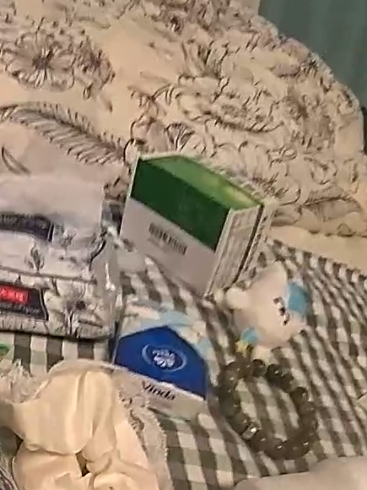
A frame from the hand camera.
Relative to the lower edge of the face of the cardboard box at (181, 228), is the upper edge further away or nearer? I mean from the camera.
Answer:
nearer
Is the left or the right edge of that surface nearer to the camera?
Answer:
the right edge
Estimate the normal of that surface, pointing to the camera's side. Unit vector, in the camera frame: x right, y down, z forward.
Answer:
x=-0.57, y=0.19, z=-0.80
